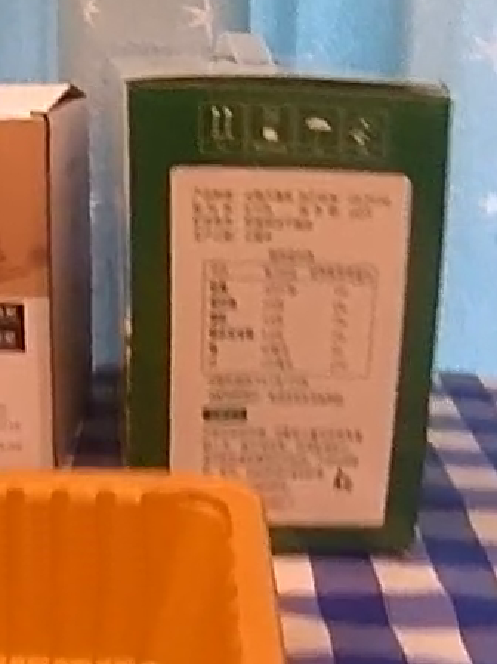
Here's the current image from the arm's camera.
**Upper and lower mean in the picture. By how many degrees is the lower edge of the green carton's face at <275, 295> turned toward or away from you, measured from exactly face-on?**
away by 15°

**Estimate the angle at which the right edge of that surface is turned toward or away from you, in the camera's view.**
away by 9°

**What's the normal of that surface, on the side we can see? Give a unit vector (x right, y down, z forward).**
(0.12, 0.28, -0.95)

